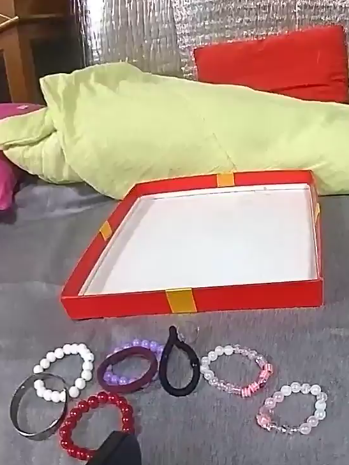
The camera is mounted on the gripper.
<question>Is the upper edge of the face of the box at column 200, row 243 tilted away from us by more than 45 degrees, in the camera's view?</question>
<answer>Yes.</answer>
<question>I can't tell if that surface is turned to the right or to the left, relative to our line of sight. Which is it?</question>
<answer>To the left.</answer>
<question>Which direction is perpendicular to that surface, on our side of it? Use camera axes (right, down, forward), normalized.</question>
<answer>x=-0.22, y=-0.86, z=-0.47</answer>
